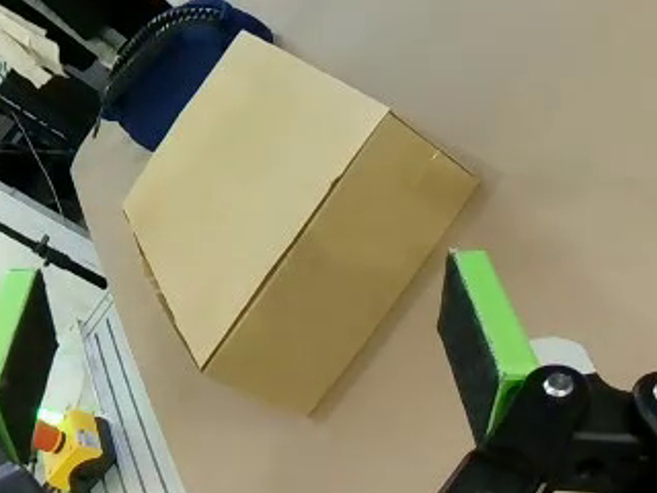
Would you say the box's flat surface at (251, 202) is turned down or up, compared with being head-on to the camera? up
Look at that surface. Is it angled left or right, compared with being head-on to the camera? left
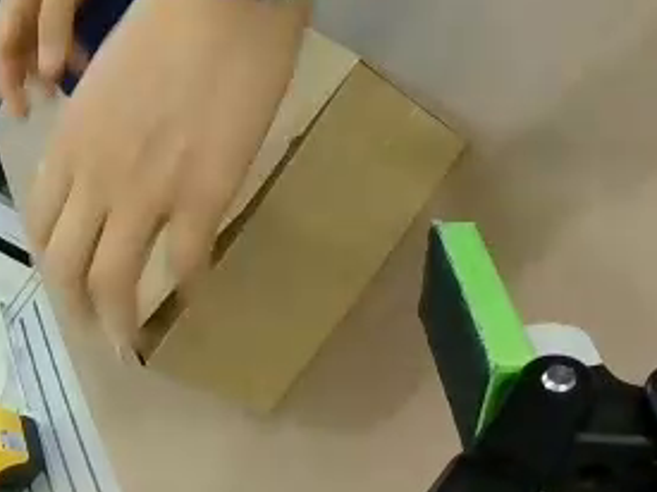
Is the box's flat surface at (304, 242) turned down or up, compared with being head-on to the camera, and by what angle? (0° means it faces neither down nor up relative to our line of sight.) 31° down
